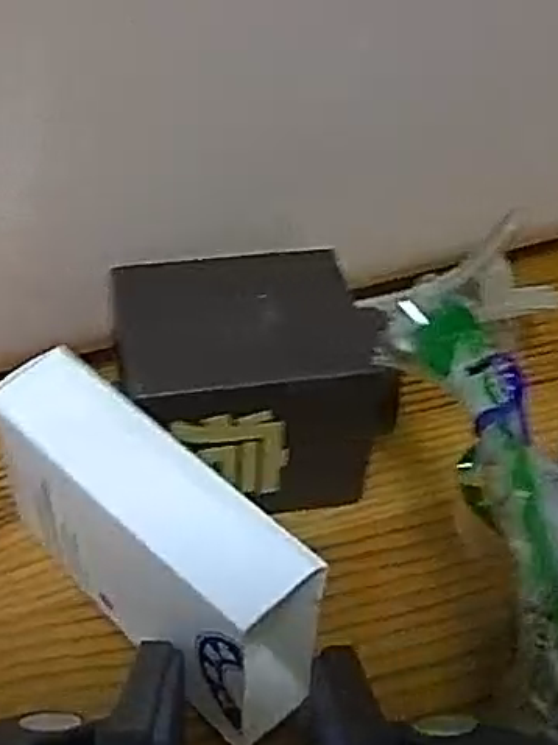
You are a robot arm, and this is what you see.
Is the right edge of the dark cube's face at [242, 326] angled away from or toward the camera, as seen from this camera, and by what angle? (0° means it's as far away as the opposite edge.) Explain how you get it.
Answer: Normal (right, down, forward): [0.07, -0.72, -0.69]
Result: 4° away from the camera.
